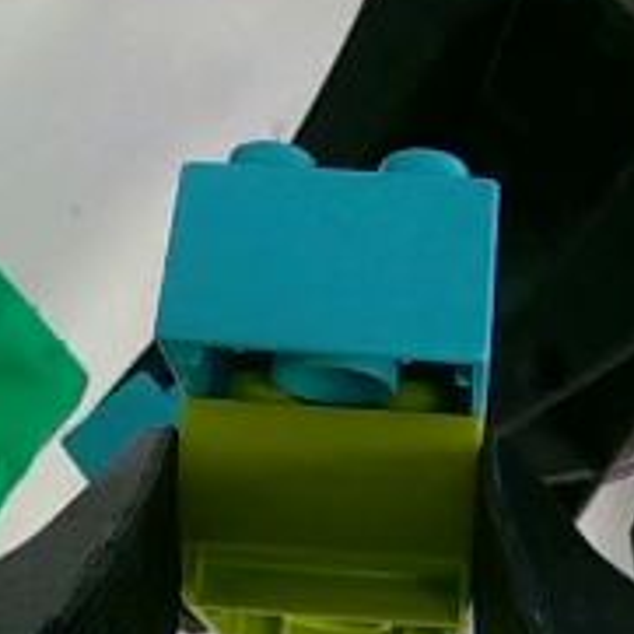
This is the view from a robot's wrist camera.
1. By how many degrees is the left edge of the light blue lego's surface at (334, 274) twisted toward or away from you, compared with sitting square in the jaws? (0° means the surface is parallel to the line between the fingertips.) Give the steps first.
Normal (right, down, forward): [-0.07, -0.34, -0.94]
Line between the fingertips: [1.00, 0.01, -0.06]
Result: Away from me by 1 degree.
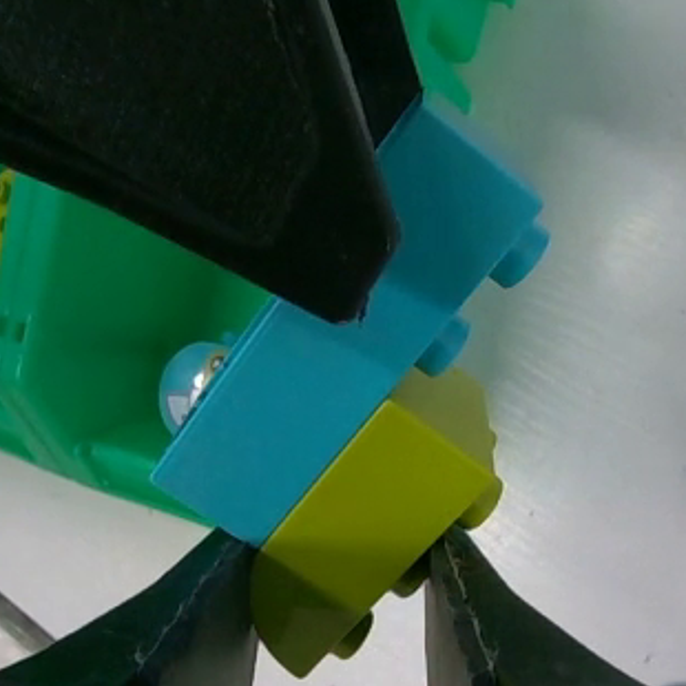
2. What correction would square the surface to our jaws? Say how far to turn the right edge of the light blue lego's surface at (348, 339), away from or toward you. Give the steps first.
Normal (right, down, forward): [-0.08, 0.29, -0.95]
Line between the fingertips: [1.00, 0.00, -0.05]
Result: Turn it away from me by 2 degrees.
